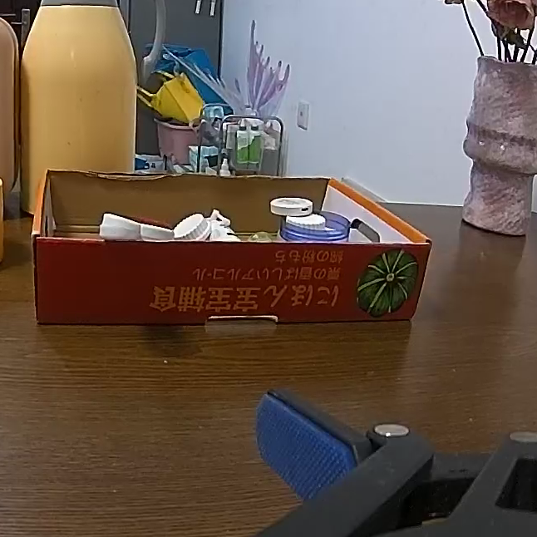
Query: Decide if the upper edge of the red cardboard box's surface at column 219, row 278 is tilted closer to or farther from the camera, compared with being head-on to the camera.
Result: closer to the camera
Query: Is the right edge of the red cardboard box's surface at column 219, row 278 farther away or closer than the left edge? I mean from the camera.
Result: farther away
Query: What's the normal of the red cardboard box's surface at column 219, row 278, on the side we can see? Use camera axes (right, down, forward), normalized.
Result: x=0.29, y=0.42, z=-0.86
